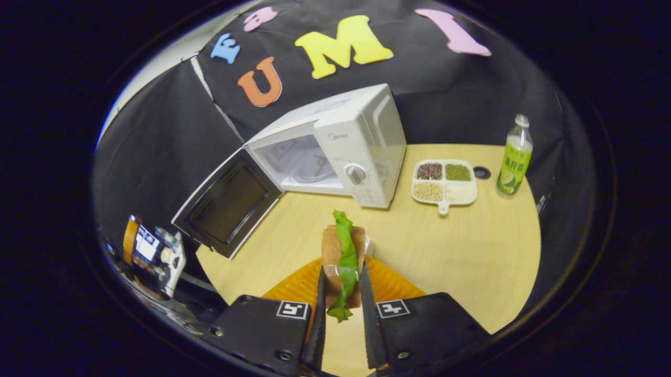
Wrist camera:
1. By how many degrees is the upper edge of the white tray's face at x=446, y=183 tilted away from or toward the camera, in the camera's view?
Away by 45 degrees.
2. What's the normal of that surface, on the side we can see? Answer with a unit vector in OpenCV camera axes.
x=-0.40, y=-0.68, z=-0.61
